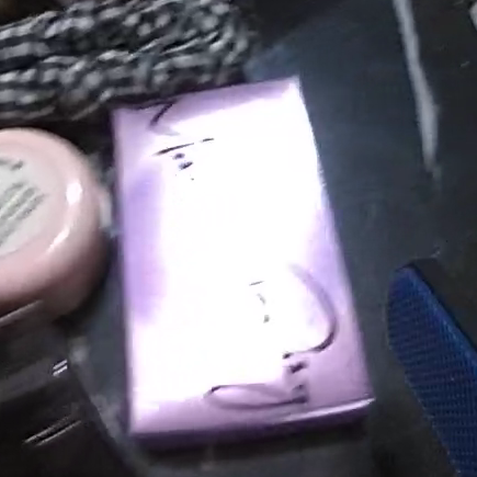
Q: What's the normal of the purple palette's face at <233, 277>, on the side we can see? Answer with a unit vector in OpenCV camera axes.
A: (-0.03, -0.45, -0.89)
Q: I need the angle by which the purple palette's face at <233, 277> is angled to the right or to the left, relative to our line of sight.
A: Left by 2 deg
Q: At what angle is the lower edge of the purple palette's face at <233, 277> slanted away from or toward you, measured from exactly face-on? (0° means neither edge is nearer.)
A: Toward by 23 deg
